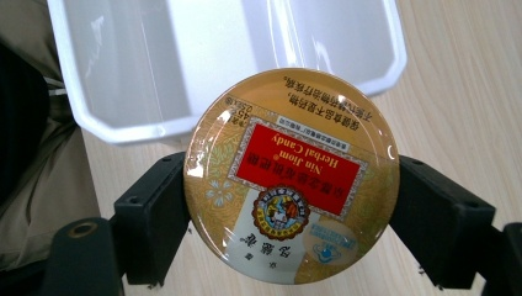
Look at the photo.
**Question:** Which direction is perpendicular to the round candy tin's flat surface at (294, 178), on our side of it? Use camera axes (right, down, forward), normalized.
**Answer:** x=0.03, y=0.02, z=-1.00

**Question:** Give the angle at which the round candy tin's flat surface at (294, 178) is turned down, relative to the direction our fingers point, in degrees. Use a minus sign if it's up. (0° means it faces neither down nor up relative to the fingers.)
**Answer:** -17

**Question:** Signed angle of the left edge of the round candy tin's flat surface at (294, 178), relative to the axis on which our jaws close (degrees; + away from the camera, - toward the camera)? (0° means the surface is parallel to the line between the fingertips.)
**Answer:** -1

